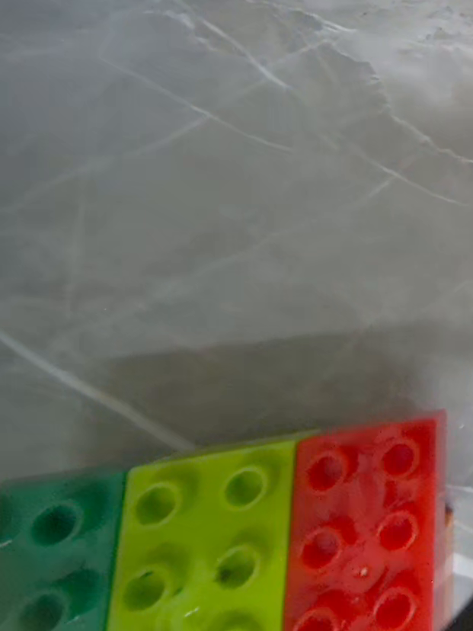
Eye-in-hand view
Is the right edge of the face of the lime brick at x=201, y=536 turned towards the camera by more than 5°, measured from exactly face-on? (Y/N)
Y
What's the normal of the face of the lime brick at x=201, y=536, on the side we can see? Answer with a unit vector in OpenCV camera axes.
x=-0.37, y=-0.13, z=-0.92
